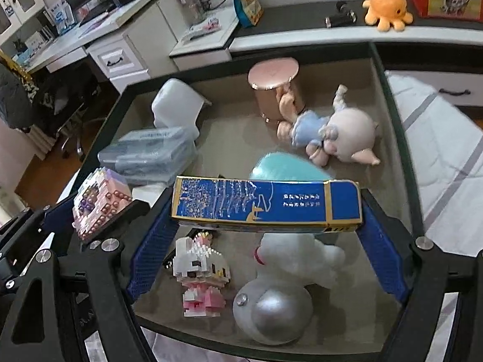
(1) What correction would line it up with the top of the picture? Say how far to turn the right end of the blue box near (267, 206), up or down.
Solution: Turn it 3 degrees up.
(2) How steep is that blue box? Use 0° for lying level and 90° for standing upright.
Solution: 17 degrees.
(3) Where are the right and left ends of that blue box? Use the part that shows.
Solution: (362, 207) and (172, 198)
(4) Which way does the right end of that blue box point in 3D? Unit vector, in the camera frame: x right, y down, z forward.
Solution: [0.99, 0.06, -0.08]
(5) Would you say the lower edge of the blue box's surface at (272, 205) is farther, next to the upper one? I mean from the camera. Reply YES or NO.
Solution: NO
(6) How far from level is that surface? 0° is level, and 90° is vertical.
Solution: 18 degrees.
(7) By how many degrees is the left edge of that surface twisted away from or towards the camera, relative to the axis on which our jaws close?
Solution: 1 degree towards the camera.
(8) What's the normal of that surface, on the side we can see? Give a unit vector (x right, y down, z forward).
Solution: [-0.05, -0.42, -0.91]
